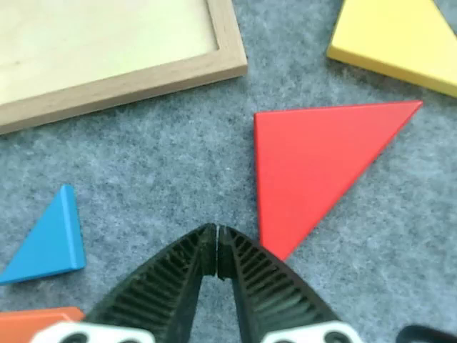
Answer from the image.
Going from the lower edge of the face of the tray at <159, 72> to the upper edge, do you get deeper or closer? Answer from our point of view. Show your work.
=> Normal (right, down, forward): x=-0.06, y=-0.17, z=-0.98
Result: Deeper
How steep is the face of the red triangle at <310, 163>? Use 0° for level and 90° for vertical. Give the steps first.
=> Normal (right, down, forward): x=-0.11, y=-0.16, z=-0.98
Up: x=-0.06, y=-0.14, z=-0.99
Result: 3°
